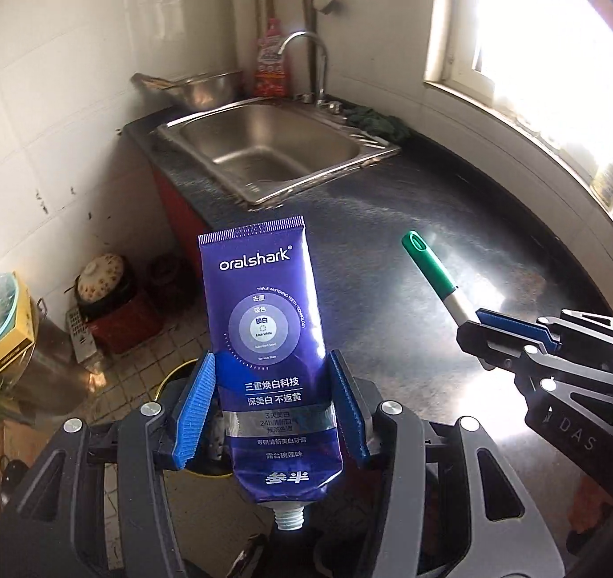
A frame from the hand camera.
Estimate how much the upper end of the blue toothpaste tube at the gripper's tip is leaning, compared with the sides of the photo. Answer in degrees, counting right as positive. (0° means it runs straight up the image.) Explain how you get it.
Ends: upper (250, 221); lower (293, 529)
Result: -8

